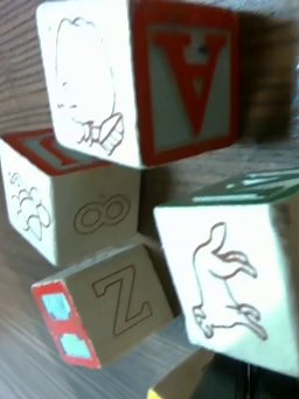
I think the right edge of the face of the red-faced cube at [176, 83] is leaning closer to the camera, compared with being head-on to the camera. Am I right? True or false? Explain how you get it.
Normal (right, down, forward): x=0.63, y=0.25, z=-0.73
Result: false
